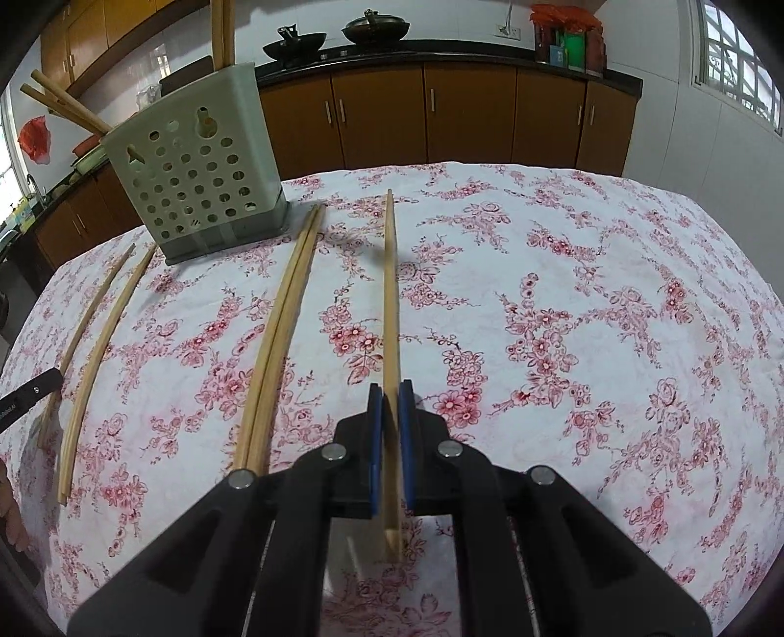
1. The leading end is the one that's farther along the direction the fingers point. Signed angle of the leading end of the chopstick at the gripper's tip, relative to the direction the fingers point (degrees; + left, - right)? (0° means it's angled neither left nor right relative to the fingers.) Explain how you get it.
Ends: upper x=390, y=189; lower x=392, y=562
Axis, lower to upper (right, down, forward): x=-0.01, y=-0.76, z=0.65
Fingers: x=-0.01, y=-0.25, z=0.97
Result: 0
